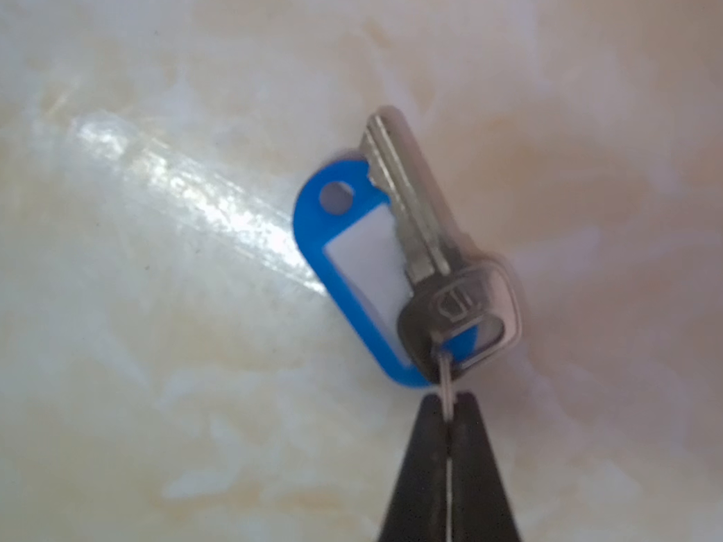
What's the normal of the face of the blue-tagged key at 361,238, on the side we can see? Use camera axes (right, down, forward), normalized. x=-0.22, y=0.38, z=-0.90
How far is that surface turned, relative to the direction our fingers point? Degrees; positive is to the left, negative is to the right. 4
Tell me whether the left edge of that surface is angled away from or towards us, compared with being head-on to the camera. Away from us.
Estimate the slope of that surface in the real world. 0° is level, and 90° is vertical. 6°.
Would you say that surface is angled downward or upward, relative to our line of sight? Downward.
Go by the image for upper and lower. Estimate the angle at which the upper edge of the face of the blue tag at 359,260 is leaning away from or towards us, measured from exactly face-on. 23° towards us.
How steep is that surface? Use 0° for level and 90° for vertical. 4°.
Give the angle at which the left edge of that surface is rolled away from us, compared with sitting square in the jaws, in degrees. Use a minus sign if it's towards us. 0
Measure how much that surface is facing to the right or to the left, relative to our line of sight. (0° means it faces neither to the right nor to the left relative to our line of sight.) 10° to the left.
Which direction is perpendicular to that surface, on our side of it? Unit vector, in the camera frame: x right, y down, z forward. x=-0.15, y=0.40, z=-0.90
